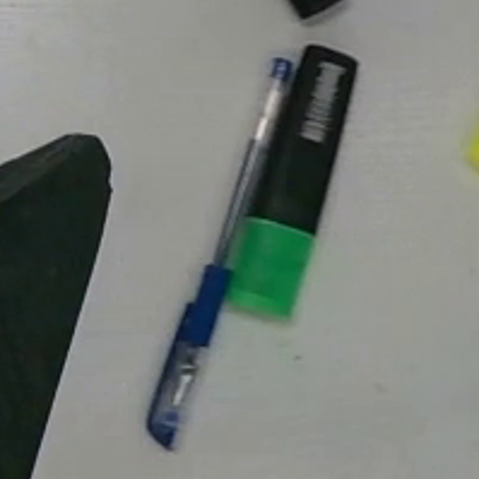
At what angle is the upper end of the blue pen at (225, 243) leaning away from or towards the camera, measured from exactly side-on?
Away from the camera by 7°.
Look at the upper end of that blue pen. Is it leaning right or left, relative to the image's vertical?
Right.
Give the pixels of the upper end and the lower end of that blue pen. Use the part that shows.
(287, 60) and (157, 445)
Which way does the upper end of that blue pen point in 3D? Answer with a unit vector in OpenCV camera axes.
x=0.30, y=-0.94, z=0.13
